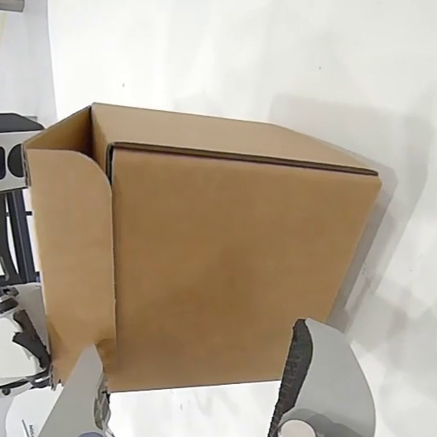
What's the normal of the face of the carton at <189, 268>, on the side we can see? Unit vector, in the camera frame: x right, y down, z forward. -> x=0.29, y=0.32, z=-0.90
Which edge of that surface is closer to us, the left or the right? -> left
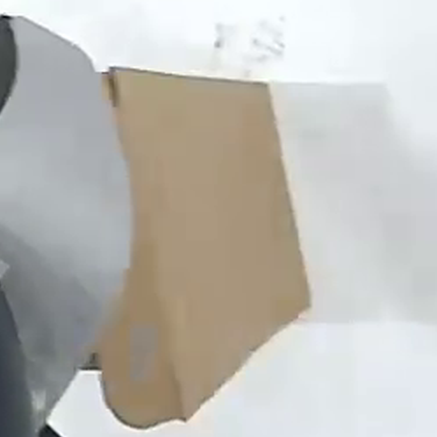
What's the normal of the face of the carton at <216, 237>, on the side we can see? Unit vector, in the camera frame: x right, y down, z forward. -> x=0.95, y=-0.12, z=-0.27
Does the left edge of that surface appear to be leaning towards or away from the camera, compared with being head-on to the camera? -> towards
